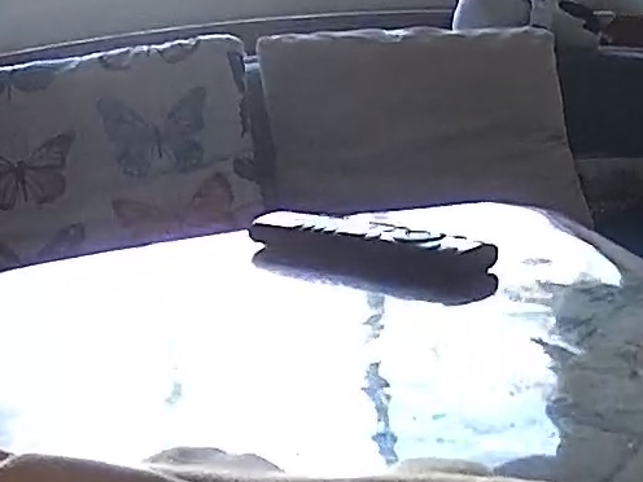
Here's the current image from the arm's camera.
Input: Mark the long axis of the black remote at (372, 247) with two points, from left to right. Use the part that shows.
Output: (249, 231) and (496, 267)
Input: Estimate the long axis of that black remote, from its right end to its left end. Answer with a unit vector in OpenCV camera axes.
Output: x=-0.74, y=-0.11, z=0.67
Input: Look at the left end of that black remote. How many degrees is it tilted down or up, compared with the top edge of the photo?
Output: 8 deg up
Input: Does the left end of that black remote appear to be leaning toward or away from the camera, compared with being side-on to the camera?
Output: Away from the camera
